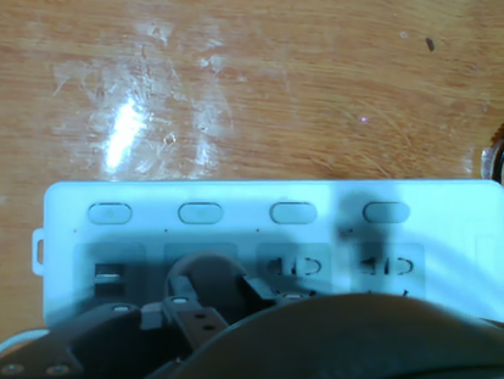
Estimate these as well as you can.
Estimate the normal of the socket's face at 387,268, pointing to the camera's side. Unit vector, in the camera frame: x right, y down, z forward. x=0.24, y=0.04, z=-0.97
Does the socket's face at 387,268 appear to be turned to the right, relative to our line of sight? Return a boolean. true
